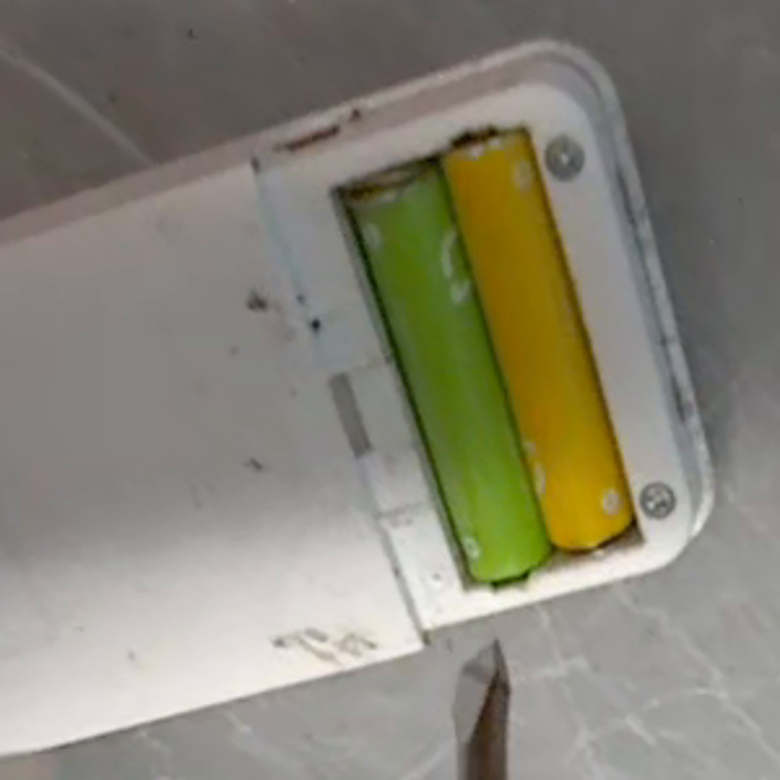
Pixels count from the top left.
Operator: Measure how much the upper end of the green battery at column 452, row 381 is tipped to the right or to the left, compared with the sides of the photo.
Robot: 17 degrees to the left
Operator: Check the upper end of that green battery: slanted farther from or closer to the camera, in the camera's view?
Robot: closer to the camera
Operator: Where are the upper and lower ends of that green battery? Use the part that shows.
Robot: column 388, row 172 and column 513, row 580
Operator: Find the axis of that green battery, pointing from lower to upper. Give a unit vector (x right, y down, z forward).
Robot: x=-0.32, y=-0.92, z=-0.23
